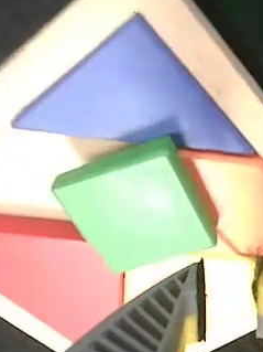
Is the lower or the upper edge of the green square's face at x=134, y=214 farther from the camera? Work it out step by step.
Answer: Normal (right, down, forward): x=-0.17, y=0.57, z=-0.80
Result: the lower edge
